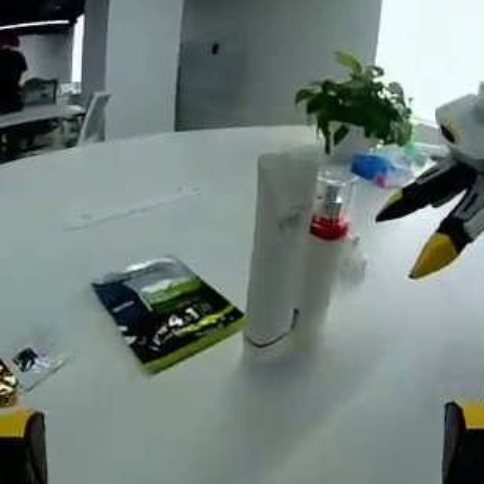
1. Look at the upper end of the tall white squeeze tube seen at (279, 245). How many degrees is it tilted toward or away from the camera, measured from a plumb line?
Away by 1 deg.
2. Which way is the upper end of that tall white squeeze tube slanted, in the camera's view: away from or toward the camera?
Toward.
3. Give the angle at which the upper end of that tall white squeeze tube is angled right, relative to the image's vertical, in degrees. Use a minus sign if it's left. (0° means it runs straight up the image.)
7
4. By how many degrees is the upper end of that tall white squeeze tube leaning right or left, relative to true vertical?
Left by 2 deg.
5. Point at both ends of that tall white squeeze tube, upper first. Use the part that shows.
(291, 141) and (264, 348)
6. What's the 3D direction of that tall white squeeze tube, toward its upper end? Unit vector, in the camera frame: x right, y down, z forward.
[0.06, -0.89, -0.45]
